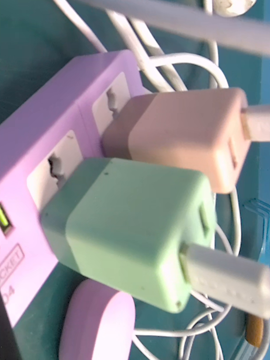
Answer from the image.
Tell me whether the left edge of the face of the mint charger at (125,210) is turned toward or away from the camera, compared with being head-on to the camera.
away
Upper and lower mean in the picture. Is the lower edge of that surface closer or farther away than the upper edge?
closer
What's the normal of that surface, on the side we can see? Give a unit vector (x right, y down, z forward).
[-0.13, -0.70, -0.70]
